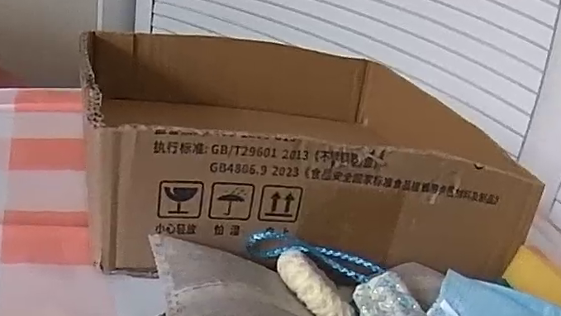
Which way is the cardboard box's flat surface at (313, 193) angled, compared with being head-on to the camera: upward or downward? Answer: Down.
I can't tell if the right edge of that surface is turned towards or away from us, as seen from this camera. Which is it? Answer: Away.
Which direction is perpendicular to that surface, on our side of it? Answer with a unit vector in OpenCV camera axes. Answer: [0.30, 0.40, -0.87]
